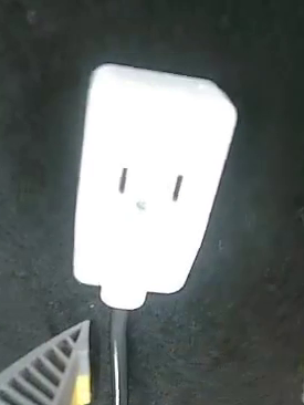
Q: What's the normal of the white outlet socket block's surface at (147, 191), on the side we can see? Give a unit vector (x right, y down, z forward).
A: (0.07, 0.48, -0.88)
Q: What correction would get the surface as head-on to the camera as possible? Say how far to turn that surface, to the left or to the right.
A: turn it left by 4 degrees
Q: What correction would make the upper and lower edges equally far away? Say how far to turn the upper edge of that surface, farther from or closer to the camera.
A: turn it farther from the camera by 27 degrees
